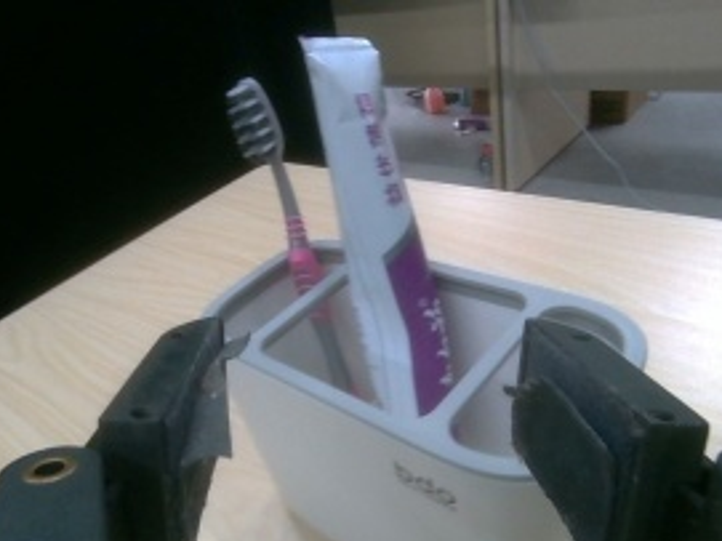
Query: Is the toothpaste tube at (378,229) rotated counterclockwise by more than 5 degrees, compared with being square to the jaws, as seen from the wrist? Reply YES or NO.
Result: YES
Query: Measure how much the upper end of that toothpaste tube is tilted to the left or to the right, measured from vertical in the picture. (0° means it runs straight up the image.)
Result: left by 13 degrees
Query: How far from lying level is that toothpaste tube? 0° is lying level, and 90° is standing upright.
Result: 77 degrees
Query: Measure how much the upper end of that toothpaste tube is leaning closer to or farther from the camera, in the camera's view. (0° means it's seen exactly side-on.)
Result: closer by 17 degrees
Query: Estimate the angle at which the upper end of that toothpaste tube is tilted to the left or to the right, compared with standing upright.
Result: left by 3 degrees
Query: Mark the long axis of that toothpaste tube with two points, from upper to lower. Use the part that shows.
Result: (331,29) and (422,414)
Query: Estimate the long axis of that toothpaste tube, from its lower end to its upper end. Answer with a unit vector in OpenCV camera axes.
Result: (-0.24, -0.92, -0.32)
